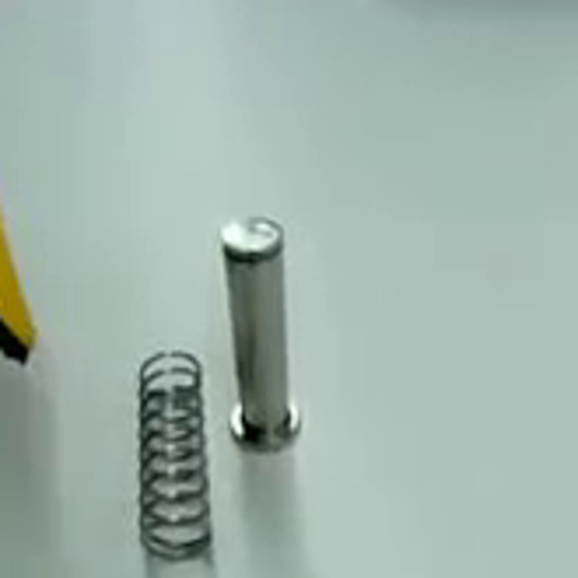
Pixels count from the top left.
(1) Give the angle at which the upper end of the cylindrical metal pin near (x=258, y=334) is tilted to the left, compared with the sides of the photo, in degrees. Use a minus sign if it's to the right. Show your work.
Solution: Ends: upper (x=251, y=218); lower (x=267, y=450)
Result: 4
